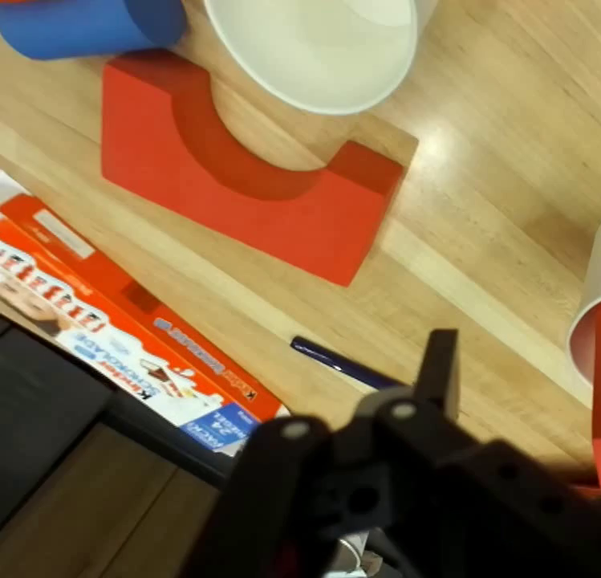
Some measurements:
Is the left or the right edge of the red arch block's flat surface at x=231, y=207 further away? Left
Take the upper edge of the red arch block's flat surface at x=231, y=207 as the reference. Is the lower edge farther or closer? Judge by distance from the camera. Farther
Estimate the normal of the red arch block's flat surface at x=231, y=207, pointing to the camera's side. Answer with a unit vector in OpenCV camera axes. x=-0.41, y=0.61, z=-0.68
